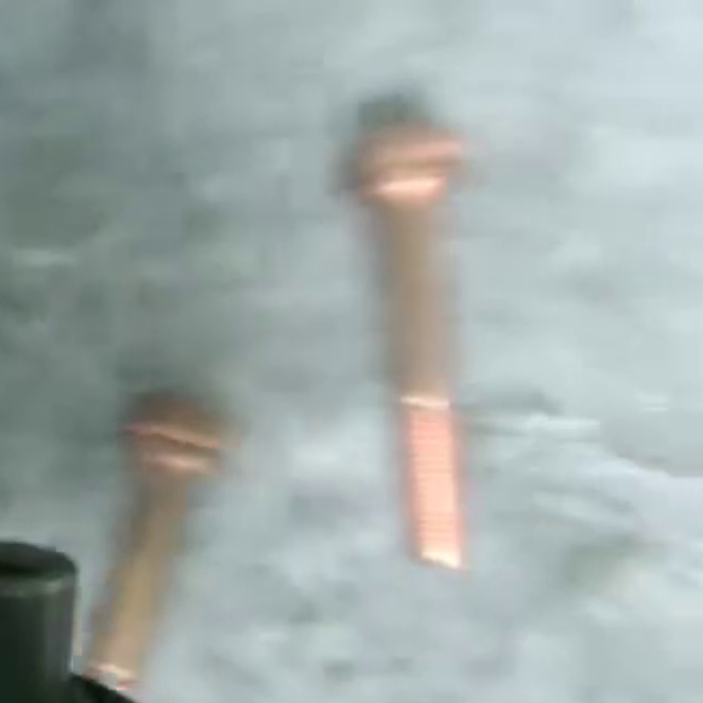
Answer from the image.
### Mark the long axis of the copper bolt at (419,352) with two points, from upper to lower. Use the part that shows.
(398,124) and (440,569)

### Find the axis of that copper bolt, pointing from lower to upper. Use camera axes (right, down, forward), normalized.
x=-0.12, y=-0.99, z=0.06

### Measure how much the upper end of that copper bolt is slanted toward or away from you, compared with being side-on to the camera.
Away by 3 degrees

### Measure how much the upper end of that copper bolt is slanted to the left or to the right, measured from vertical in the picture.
Left by 5 degrees

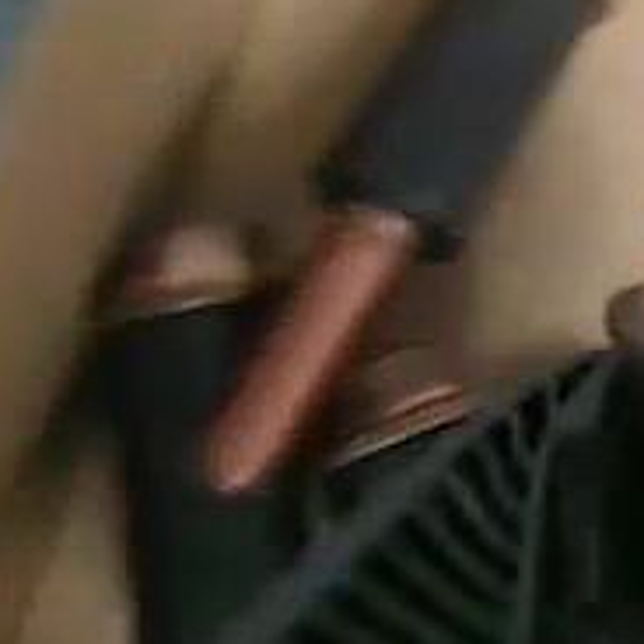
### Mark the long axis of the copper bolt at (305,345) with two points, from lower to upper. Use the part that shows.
(223,490) and (383,208)

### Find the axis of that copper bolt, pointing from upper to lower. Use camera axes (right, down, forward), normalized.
x=-0.46, y=0.88, z=-0.08

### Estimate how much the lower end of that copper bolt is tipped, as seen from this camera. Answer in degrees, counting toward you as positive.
4

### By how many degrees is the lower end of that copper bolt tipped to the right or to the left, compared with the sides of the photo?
Left by 30 degrees

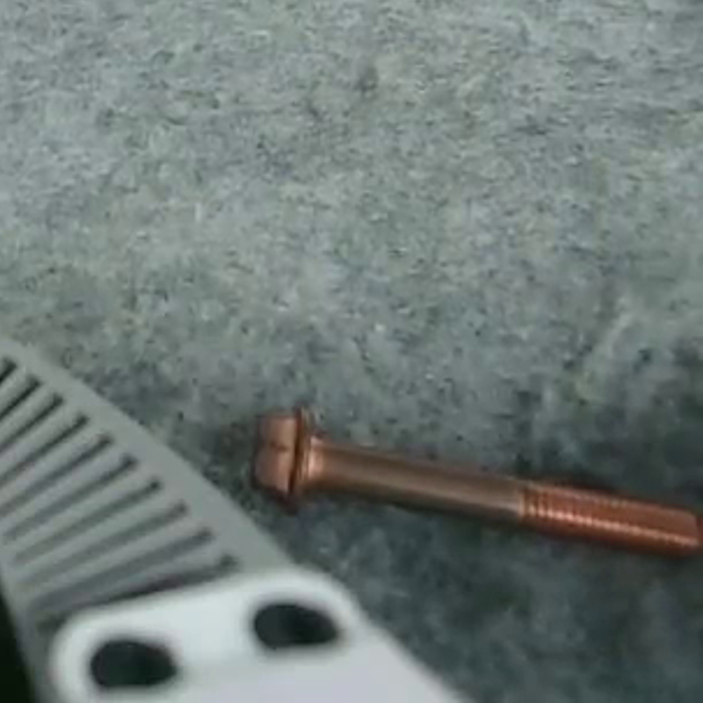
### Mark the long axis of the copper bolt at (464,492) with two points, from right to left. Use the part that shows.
(702,535) and (257,452)

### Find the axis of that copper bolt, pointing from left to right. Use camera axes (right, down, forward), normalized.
x=0.98, y=0.13, z=0.11

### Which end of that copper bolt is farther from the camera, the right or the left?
Right

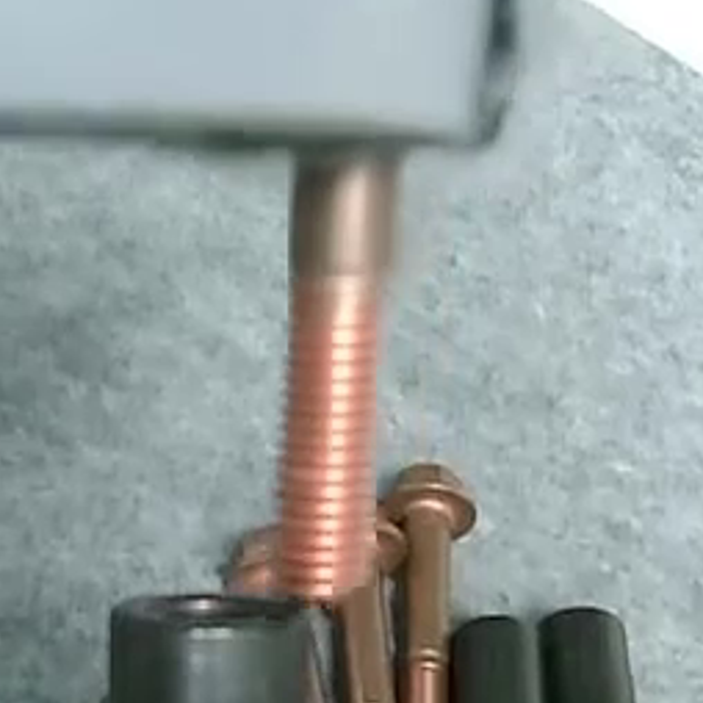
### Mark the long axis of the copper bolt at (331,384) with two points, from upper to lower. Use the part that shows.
(345,154) and (317,602)

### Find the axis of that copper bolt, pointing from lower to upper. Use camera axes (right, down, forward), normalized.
x=0.06, y=-0.99, z=-0.14

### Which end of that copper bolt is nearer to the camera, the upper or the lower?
Upper

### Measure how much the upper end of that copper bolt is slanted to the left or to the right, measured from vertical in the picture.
Right by 4 degrees

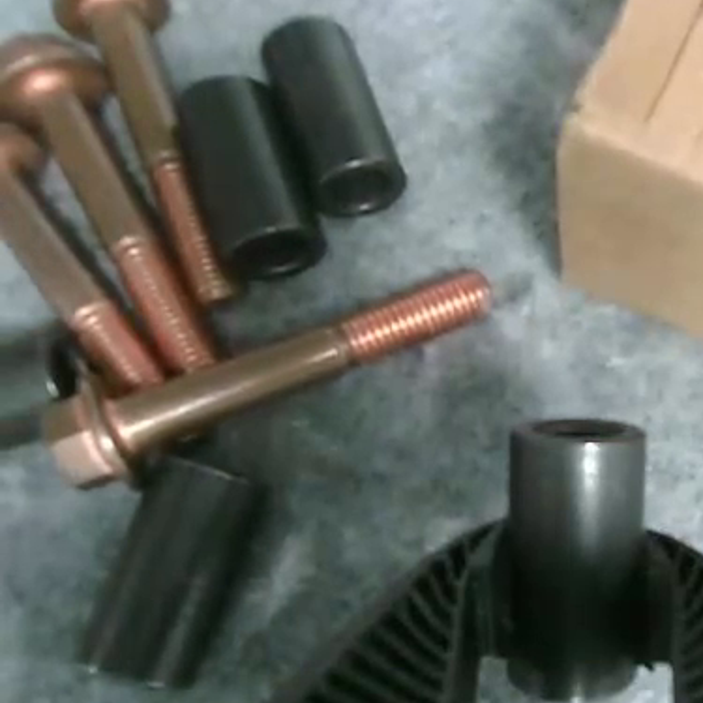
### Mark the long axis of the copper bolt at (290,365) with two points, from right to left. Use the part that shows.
(489,288) and (55,458)

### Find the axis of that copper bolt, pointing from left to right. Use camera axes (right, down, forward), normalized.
x=0.92, y=-0.39, z=0.04

